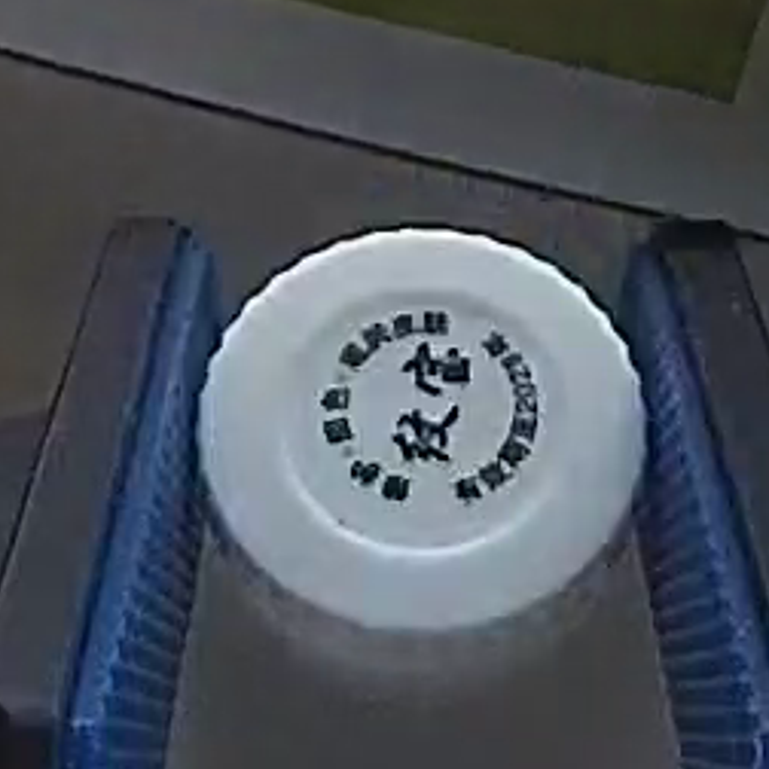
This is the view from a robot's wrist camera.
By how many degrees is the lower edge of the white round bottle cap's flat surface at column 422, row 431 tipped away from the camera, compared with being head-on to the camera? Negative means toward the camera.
-15
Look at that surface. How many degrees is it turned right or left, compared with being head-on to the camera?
left by 2°
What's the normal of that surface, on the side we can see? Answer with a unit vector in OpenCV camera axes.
[-0.05, -0.29, -0.96]
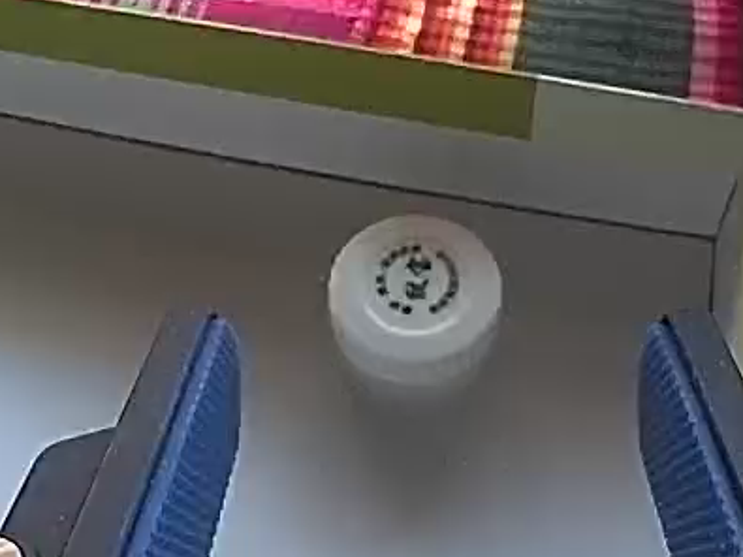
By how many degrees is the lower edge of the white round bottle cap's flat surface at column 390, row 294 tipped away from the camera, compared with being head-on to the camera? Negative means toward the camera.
-31
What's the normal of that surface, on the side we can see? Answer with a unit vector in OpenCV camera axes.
[-0.06, -0.52, -0.85]
